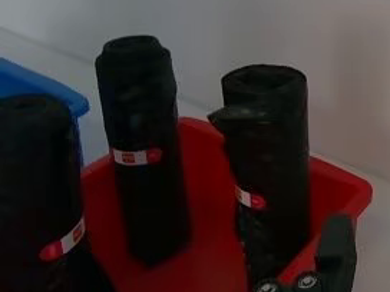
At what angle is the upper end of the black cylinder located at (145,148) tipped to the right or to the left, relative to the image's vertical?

10° left

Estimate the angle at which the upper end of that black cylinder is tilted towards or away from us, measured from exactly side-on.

35° towards

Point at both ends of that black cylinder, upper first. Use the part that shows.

(126,36) and (165,261)

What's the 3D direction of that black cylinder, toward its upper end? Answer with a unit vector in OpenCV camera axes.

[-0.12, -0.81, -0.57]

